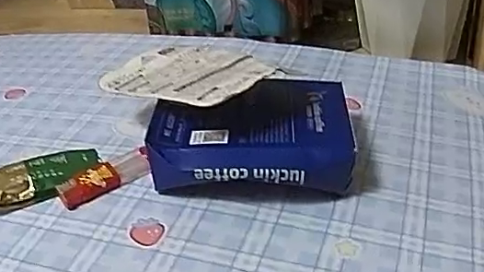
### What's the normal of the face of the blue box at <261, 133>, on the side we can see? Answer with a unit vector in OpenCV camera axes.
x=-0.06, y=-0.85, z=-0.53

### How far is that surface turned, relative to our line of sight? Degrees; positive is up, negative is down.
58

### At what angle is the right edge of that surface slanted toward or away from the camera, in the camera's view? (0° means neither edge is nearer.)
4° toward

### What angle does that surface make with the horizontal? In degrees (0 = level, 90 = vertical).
3°

